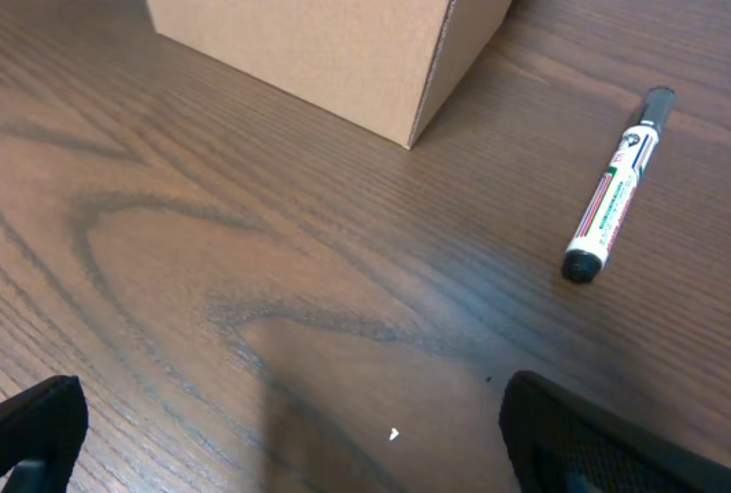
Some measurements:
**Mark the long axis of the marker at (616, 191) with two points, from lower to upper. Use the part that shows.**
(572, 281) and (667, 88)

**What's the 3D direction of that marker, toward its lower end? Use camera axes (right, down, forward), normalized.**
(-0.53, 0.69, -0.50)

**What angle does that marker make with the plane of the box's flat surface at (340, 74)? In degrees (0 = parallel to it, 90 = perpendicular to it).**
85 degrees.

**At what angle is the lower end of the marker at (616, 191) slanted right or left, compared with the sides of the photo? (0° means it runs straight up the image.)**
Left by 26 degrees.

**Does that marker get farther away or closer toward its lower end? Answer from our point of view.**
Closer.

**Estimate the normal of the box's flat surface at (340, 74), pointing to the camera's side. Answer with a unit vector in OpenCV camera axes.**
(-0.51, 0.75, -0.43)

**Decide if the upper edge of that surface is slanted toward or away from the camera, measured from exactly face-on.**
Toward.

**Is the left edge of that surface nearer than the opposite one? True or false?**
False.

